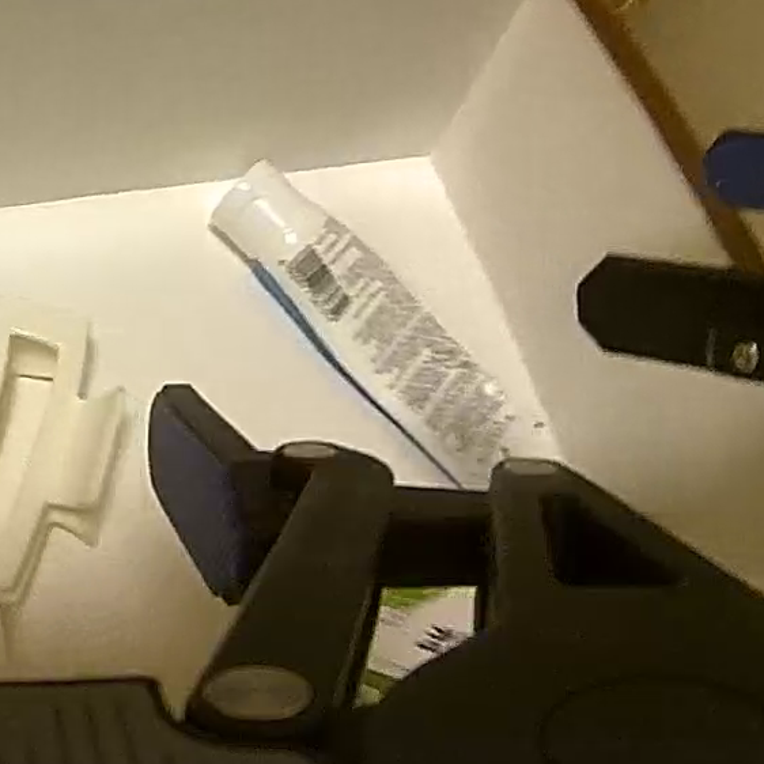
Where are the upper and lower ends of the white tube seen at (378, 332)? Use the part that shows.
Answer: (234, 185) and (517, 481)
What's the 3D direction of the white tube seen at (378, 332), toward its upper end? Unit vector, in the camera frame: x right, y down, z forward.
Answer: [-0.68, -0.69, -0.26]
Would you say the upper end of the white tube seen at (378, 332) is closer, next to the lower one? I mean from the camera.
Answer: yep
